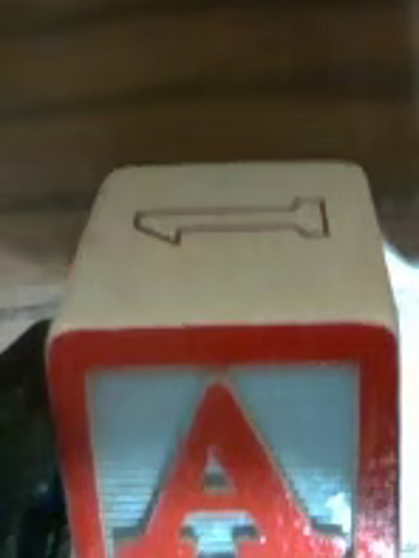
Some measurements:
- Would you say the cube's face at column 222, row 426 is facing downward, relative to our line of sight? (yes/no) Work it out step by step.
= Normal (right, down, forward): [-0.06, 0.43, -0.90]
Result: Yes
